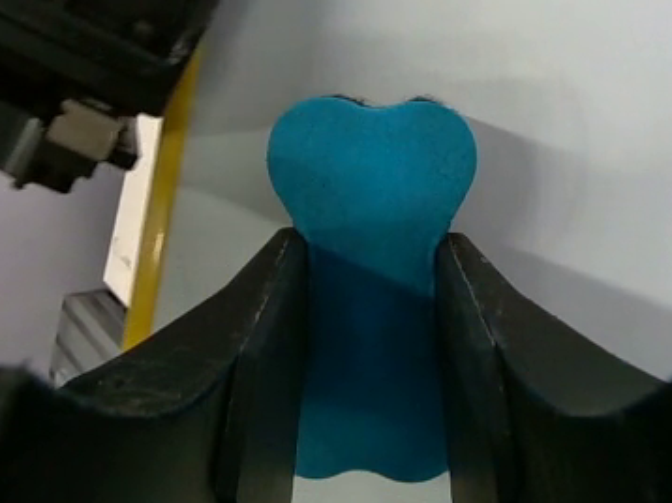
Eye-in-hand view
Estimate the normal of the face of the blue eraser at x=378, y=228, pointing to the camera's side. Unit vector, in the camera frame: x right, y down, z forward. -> x=-0.06, y=0.15, z=-0.99
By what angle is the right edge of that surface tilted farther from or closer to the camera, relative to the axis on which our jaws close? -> 1 deg closer.
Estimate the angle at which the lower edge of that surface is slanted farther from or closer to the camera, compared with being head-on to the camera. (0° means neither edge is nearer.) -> 7 deg farther.
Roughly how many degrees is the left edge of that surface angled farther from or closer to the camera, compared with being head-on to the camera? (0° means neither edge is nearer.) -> 0 deg.
